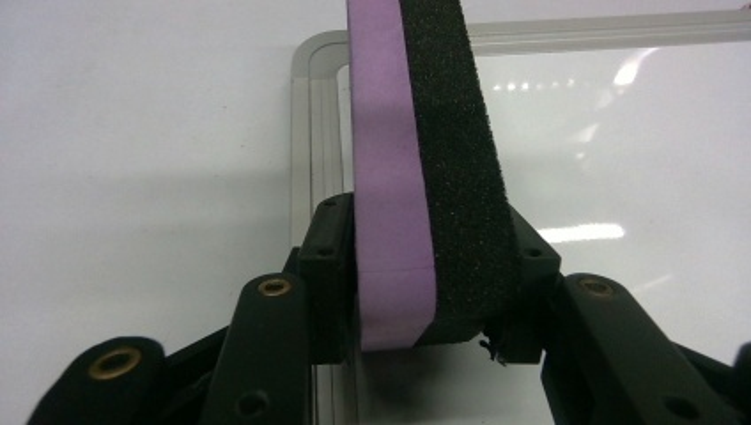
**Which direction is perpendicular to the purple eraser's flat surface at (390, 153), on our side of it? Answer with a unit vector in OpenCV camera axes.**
(-0.04, -0.44, -0.90)

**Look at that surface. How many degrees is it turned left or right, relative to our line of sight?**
0°

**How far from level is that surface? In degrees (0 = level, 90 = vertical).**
0°

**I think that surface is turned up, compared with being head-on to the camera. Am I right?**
yes

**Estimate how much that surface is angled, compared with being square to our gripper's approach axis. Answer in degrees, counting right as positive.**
-3

